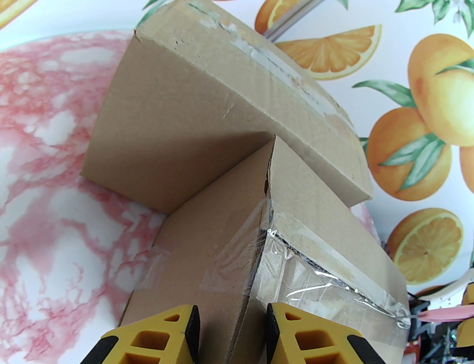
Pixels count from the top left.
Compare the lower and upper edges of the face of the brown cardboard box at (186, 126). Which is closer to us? The upper edge
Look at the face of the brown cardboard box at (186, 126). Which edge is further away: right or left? The left edge
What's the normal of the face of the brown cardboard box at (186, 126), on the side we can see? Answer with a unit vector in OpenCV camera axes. x=-0.08, y=0.80, z=-0.59
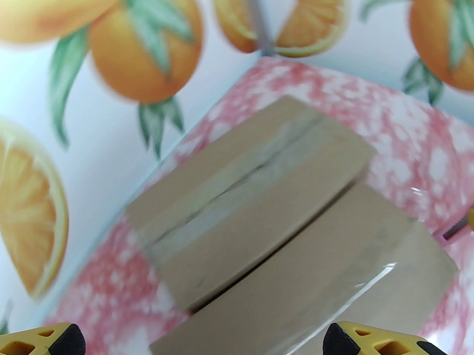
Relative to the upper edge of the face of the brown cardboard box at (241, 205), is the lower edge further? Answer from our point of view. No
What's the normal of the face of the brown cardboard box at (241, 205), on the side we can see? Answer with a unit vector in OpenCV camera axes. x=-0.17, y=-0.57, z=-0.80
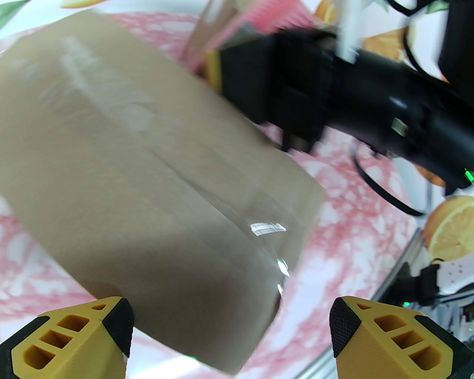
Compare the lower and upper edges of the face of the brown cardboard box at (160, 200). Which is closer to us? The lower edge
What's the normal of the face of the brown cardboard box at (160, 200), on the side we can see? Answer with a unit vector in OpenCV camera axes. x=0.47, y=-0.31, z=-0.83
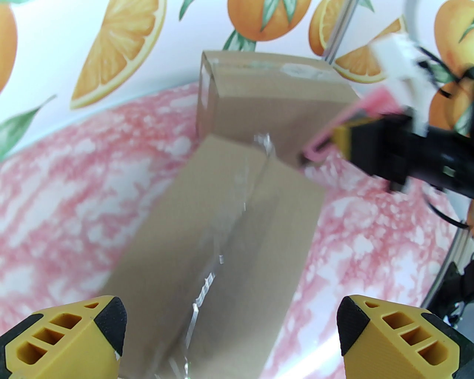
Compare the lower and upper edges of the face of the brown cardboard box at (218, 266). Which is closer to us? The lower edge
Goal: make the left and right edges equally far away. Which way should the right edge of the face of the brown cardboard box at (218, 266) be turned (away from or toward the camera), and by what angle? Turn it 2 deg toward the camera
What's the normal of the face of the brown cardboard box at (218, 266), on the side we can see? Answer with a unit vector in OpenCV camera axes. x=0.10, y=-0.48, z=-0.87
